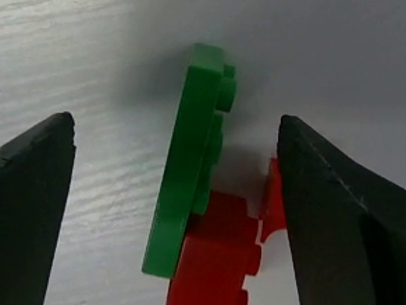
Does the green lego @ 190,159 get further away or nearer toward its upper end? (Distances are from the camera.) Nearer.
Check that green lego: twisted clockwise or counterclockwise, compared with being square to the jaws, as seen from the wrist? CW.
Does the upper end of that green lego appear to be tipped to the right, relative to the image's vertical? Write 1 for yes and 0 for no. 1
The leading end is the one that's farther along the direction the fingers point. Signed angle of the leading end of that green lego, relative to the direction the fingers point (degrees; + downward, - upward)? -48
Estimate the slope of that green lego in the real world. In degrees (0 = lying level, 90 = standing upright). 5 degrees.
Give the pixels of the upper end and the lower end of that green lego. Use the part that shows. 219,47 and 159,277
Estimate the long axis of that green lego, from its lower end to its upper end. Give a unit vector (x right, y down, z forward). [0.25, -0.92, -0.30]
